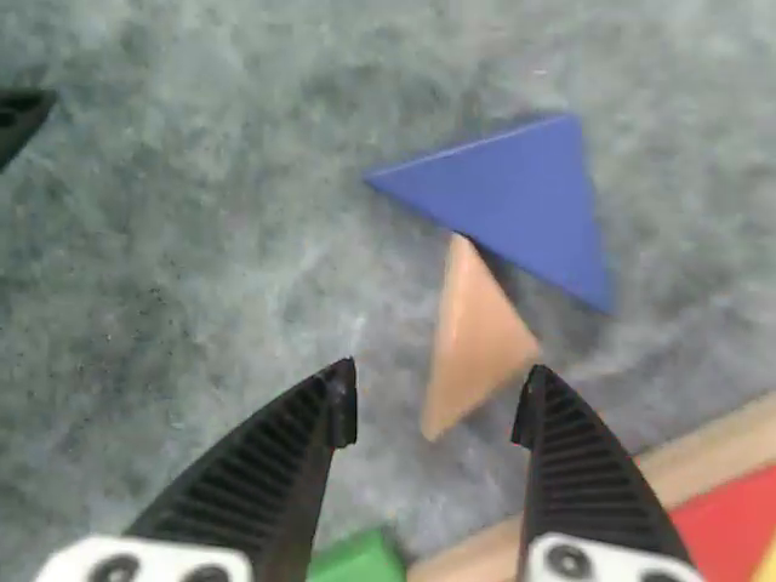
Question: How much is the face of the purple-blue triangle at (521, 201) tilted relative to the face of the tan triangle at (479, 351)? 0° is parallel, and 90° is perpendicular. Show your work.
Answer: Normal (right, down, forward): [-0.02, 0.23, -0.97]
Other normal: [0.05, 0.20, -0.98]
Result: 4°

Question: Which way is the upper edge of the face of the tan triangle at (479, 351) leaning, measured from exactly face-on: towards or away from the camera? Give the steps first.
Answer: Normal (right, down, forward): [0.05, 0.20, -0.98]
Result: towards the camera

